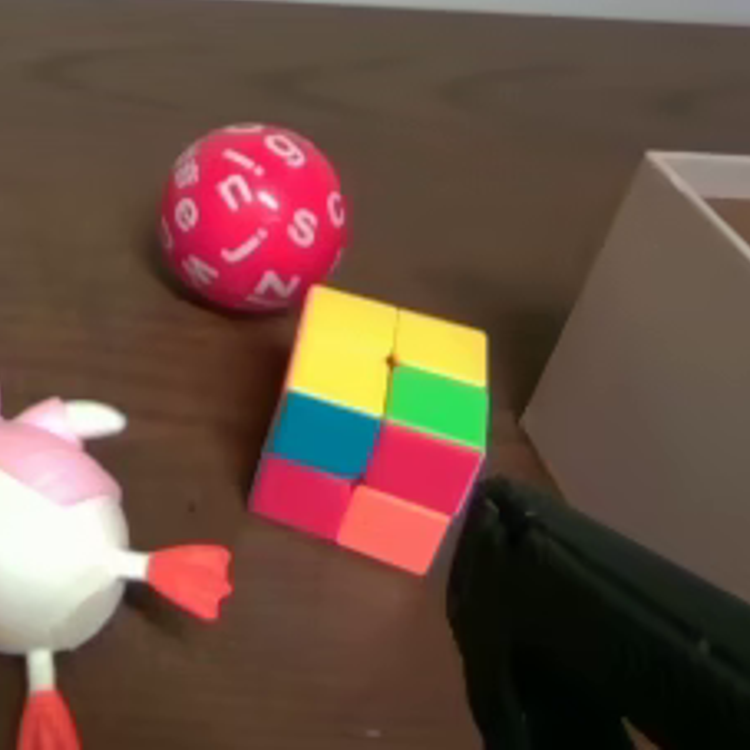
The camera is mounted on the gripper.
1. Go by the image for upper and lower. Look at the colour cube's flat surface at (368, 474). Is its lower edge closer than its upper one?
nope
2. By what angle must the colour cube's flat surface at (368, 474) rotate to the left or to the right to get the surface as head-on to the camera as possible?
turn it to the right by 9 degrees
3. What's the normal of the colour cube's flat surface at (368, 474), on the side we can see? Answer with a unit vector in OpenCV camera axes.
(-0.09, 0.62, -0.78)
